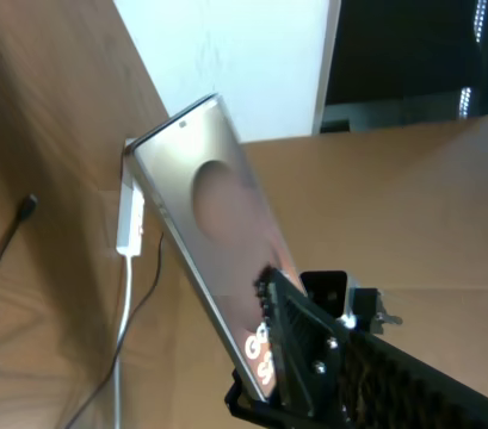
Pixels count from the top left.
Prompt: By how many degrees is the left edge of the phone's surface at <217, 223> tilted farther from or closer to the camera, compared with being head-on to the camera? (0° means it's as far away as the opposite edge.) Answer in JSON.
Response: {"direction": "closer", "degrees": 46}

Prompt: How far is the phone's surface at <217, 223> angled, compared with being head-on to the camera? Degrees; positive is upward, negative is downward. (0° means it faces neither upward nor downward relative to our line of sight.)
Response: 8

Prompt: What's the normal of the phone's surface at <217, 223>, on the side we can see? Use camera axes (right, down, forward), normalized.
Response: (0.76, -0.11, -0.64)

